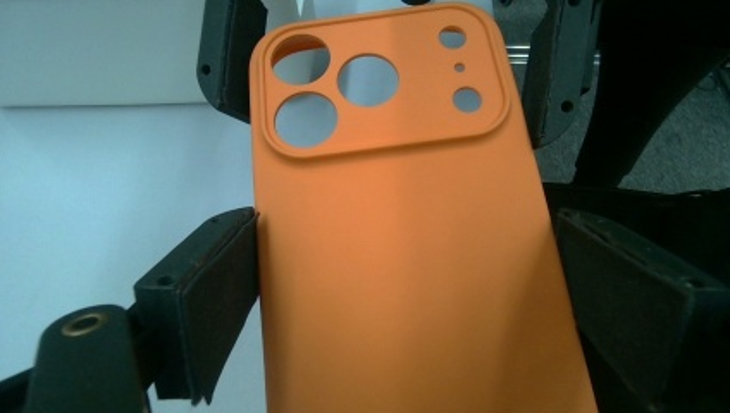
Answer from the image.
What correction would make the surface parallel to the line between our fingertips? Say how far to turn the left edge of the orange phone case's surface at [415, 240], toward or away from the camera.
Turn it 2° toward the camera

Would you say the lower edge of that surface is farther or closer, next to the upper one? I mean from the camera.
Closer

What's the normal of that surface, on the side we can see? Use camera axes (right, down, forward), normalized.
x=-0.03, y=-0.25, z=-0.97

